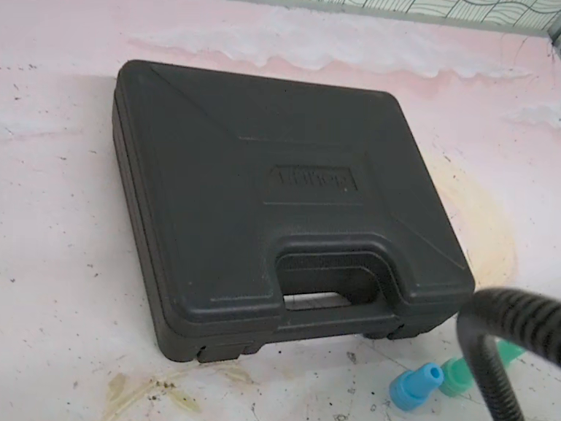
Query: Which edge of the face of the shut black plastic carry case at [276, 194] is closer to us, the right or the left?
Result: Left.
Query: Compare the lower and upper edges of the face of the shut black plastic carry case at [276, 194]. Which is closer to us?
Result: Lower.
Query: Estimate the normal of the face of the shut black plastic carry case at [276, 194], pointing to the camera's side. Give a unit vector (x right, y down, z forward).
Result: [0.36, -0.63, -0.69]
